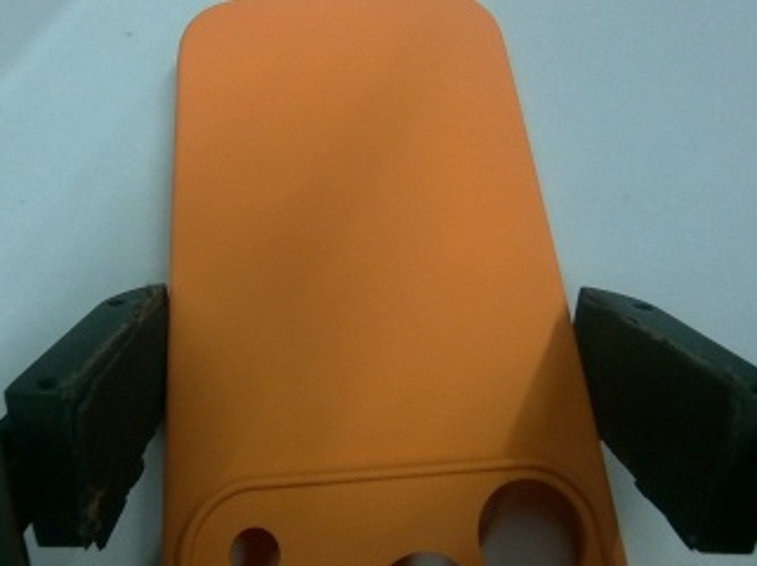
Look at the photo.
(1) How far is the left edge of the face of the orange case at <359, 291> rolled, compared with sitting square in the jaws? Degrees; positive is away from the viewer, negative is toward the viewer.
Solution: 0
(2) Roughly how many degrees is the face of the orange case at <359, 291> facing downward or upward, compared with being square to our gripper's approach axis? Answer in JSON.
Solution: {"direction": "up", "degrees": 39}
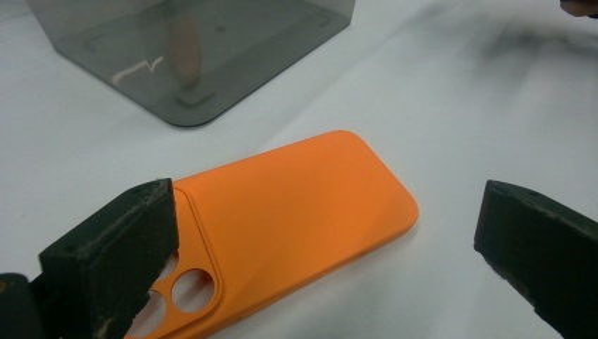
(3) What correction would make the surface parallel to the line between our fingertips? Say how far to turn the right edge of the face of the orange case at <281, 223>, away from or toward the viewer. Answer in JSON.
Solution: {"turn": "toward", "degrees": 6}
